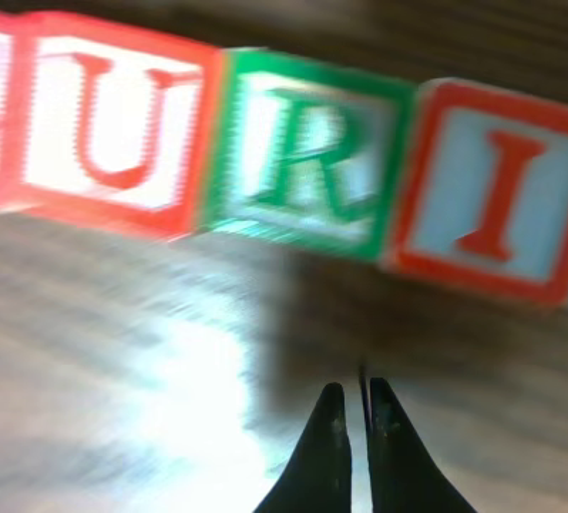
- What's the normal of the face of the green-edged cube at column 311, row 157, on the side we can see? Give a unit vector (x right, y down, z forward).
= (-0.14, 0.15, -0.98)
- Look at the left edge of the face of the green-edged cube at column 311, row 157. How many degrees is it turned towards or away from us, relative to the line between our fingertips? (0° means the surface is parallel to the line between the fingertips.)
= 0°
